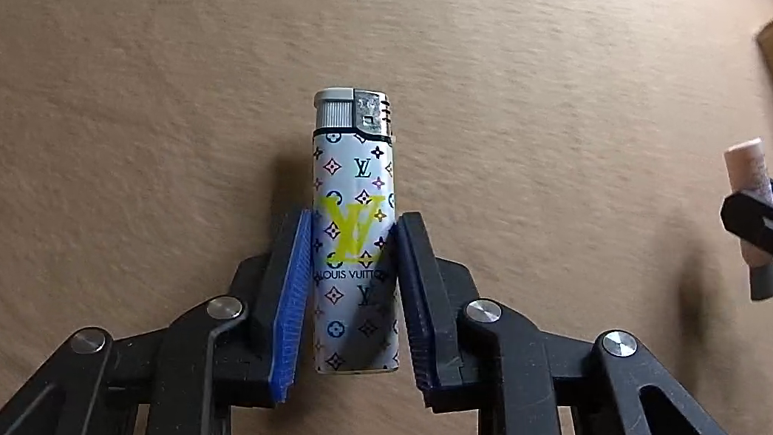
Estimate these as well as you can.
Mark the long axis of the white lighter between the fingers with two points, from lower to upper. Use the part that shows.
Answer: (355, 374) and (354, 87)
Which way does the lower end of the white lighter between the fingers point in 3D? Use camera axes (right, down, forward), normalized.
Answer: (0.02, 0.99, -0.16)
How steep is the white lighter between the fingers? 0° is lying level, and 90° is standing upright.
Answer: 1 deg
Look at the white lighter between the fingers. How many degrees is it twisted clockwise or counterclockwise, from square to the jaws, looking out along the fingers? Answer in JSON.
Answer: {"direction": "none", "degrees": 0}
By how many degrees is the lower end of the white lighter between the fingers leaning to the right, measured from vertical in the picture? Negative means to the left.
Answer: 0
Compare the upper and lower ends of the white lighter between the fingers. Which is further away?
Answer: upper
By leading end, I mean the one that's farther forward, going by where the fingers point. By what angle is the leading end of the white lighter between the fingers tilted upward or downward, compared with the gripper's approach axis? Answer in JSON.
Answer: {"direction": "up", "degrees": 51}
